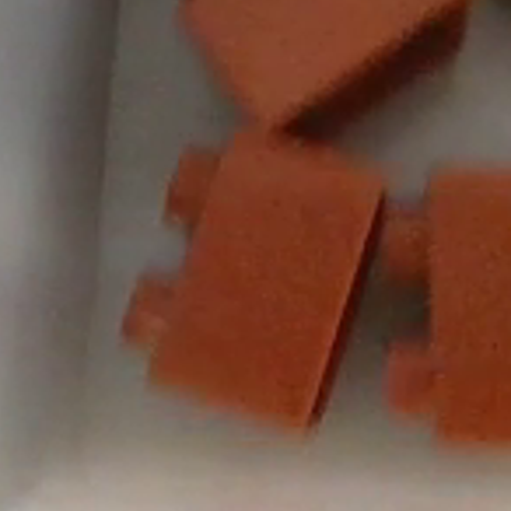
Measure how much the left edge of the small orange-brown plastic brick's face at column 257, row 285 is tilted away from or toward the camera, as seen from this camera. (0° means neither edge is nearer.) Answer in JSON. {"direction": "away", "degrees": 7}
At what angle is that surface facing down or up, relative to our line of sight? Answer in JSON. {"direction": "up", "degrees": 4}
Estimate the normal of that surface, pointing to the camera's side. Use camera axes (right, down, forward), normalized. x=-0.12, y=-0.09, z=-0.99
